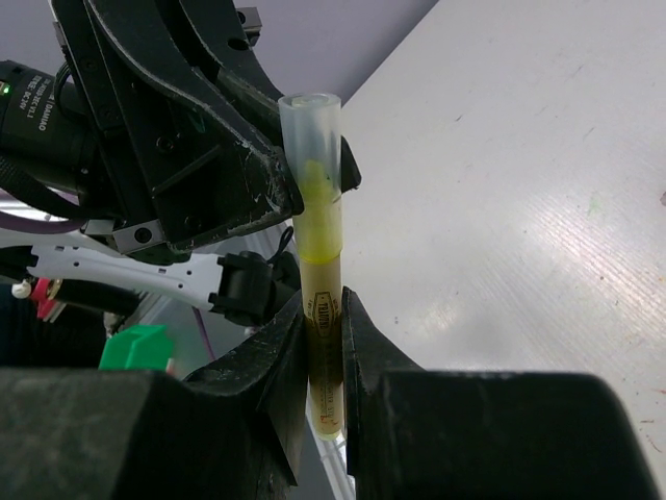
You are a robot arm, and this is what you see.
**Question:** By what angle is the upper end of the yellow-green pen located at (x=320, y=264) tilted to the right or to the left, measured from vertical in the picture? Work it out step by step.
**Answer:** Ends: upper (x=311, y=93); lower (x=329, y=439)
Result: 3 degrees left

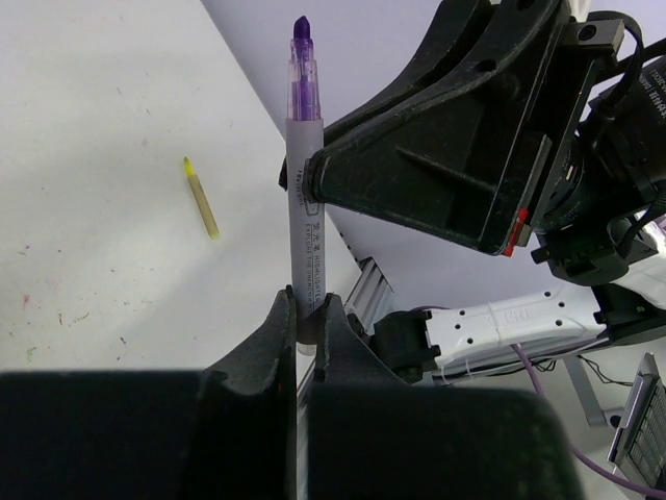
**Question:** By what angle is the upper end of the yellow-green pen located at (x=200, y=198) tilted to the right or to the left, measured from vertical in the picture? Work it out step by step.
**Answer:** Ends: upper (x=184, y=157); lower (x=216, y=238)
Result: 21 degrees left

